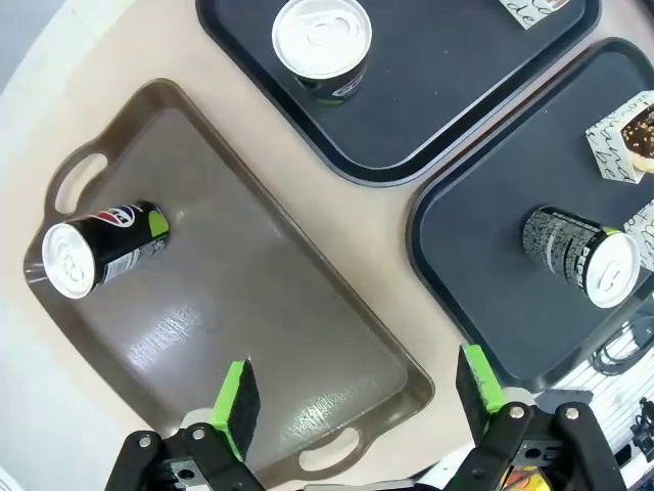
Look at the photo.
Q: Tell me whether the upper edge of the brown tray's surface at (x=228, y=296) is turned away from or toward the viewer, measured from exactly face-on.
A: Toward the viewer.
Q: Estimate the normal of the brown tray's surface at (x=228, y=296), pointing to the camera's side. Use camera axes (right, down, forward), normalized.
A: [-0.05, 0.25, -0.97]
